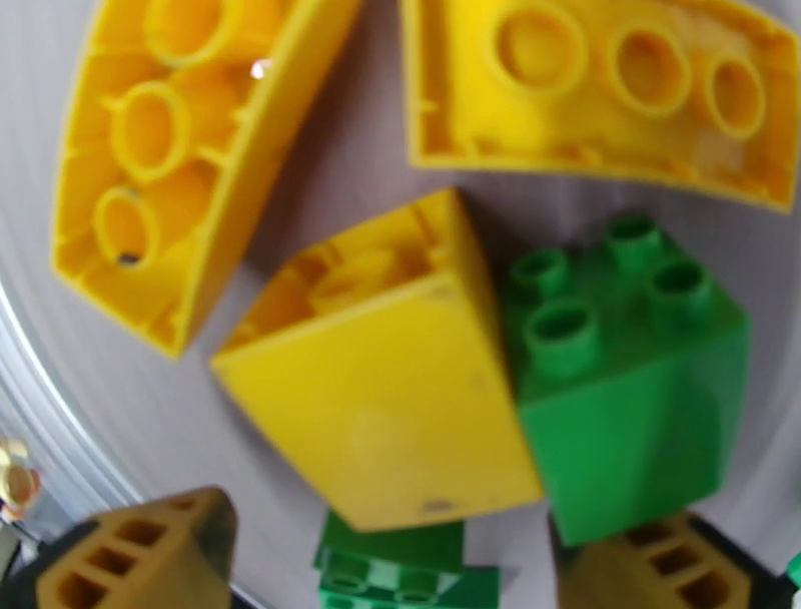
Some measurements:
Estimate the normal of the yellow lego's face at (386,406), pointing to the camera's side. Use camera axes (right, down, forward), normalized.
(-0.11, 0.50, -0.86)

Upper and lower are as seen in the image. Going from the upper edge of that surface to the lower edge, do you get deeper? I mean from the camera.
Yes.

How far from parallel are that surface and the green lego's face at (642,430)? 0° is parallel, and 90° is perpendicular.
2 degrees.

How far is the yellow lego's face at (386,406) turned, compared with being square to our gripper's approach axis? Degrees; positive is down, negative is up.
3

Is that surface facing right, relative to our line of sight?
No.

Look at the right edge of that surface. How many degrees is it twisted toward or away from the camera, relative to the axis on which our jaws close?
Toward the camera by 7 degrees.

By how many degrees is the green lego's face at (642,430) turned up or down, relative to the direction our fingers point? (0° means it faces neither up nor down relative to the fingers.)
Down by 1 degree.

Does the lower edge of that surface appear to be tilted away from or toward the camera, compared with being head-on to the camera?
Away from the camera.

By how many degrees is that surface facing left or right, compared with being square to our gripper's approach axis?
Left by 8 degrees.

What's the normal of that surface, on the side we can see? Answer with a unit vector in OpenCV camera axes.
(-0.12, 0.47, -0.88)

